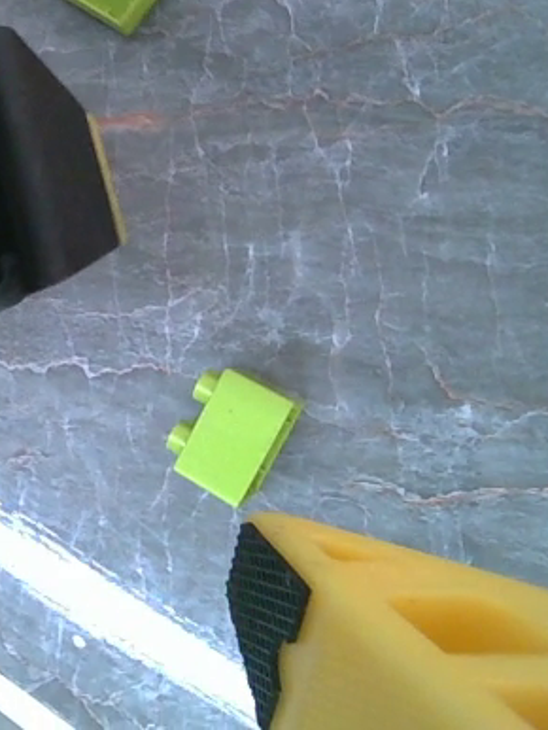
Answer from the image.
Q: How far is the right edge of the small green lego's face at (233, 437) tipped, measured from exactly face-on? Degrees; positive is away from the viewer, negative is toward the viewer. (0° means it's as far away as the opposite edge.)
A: -9
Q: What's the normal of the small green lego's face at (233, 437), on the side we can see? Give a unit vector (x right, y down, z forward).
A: [-0.11, -0.02, -0.99]
